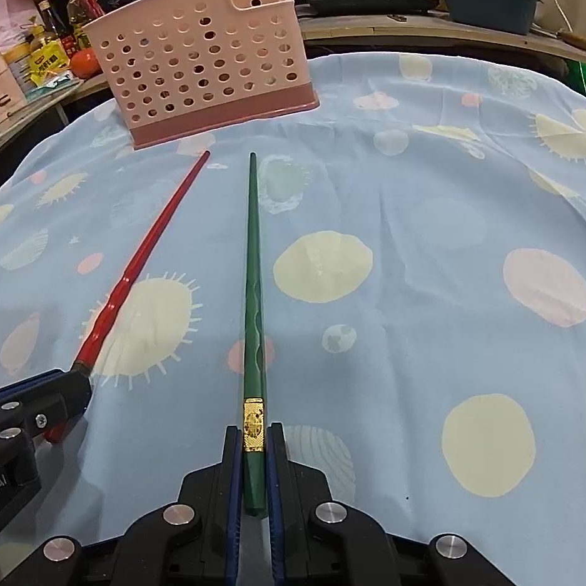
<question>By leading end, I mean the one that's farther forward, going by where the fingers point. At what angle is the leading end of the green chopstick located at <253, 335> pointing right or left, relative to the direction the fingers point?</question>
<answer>Left by 1°</answer>
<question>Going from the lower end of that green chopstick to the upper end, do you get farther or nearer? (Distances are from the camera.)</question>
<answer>Farther</answer>
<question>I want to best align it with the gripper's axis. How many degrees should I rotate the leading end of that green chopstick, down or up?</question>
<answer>Turn it down by 35°</answer>
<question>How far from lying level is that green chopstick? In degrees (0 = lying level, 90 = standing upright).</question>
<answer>3°</answer>
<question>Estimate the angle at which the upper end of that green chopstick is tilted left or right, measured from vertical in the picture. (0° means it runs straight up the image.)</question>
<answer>0°</answer>
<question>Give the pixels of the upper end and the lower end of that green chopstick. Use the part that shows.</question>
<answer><253, 153> and <255, 516></answer>
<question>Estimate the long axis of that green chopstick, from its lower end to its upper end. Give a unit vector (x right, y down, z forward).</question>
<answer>(-0.07, -0.68, 0.73)</answer>
